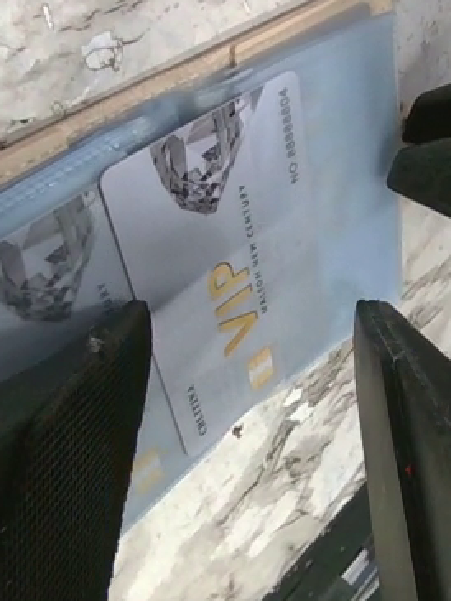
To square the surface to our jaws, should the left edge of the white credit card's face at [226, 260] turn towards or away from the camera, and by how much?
Turn it 47 deg away from the camera.
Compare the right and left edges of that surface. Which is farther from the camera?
Right.
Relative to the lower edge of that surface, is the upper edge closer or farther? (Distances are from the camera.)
Closer.
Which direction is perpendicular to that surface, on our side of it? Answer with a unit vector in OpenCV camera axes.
x=0.69, y=0.36, z=-0.63
